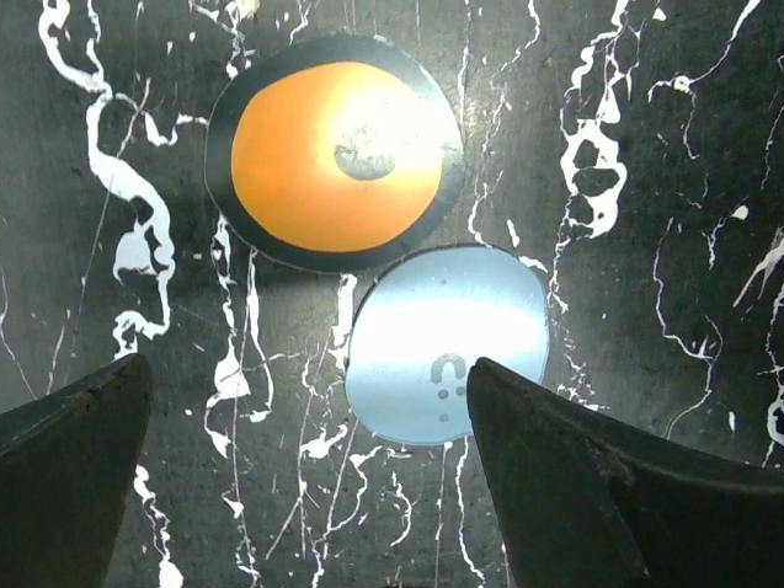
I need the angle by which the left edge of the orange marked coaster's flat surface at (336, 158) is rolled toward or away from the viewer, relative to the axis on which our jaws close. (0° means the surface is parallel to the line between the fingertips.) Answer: 3 degrees toward
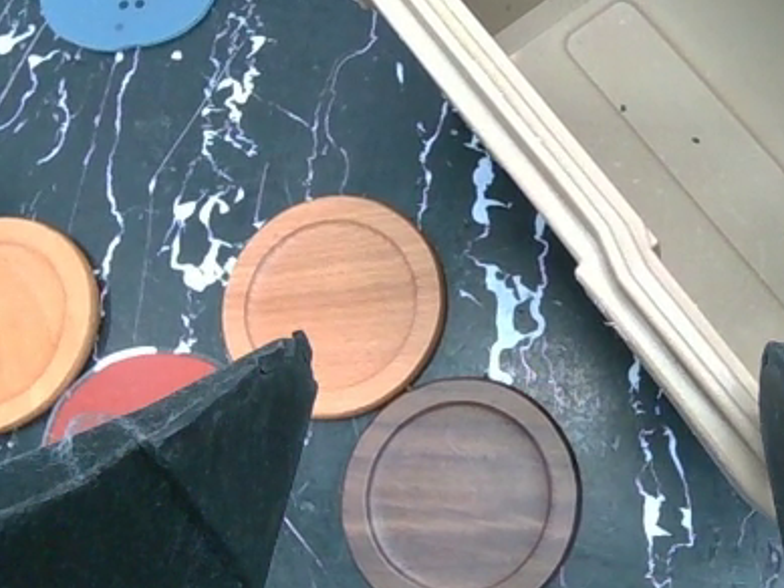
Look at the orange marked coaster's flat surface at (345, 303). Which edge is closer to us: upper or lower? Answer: lower
